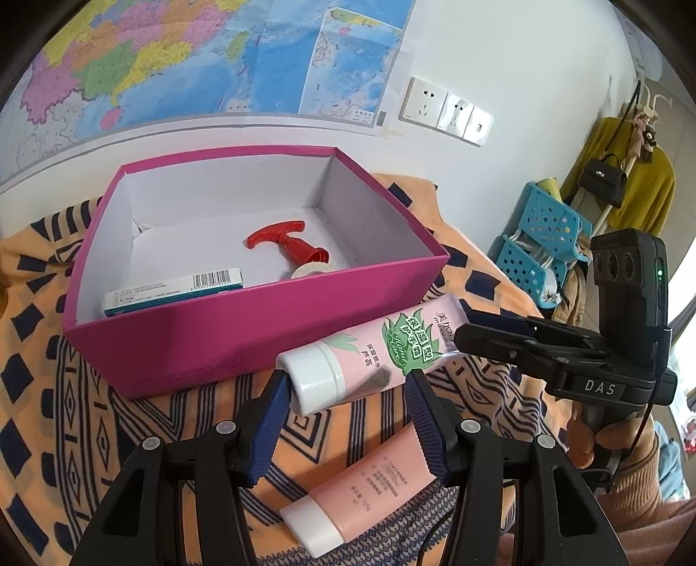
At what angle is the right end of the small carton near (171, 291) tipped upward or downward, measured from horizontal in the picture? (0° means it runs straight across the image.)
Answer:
up by 12°
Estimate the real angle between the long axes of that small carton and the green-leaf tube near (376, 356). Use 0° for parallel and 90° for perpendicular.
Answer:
4°
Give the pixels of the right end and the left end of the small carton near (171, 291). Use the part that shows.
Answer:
(242, 277) and (102, 307)
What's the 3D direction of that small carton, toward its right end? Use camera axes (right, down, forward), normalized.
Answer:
[0.85, -0.15, 0.50]
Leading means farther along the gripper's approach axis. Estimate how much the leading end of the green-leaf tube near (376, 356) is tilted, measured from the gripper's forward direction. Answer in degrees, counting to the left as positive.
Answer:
-55
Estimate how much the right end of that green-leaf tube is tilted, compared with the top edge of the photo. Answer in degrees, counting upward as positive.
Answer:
21
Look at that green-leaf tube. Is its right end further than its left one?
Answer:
yes
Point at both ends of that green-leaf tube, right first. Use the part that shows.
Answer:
(467, 318) and (283, 389)
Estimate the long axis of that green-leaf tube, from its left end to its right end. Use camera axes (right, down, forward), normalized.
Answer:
[0.82, -0.14, 0.56]
